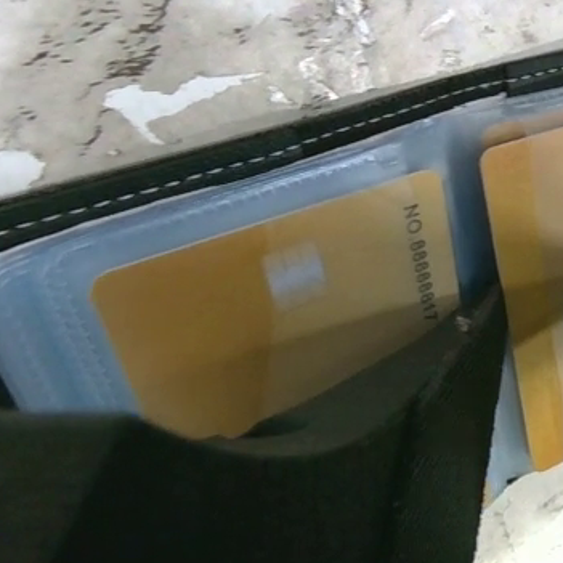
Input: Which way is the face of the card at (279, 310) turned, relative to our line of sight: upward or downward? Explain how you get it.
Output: Normal (right, down, forward): [0.28, 0.36, -0.89]
Result: down
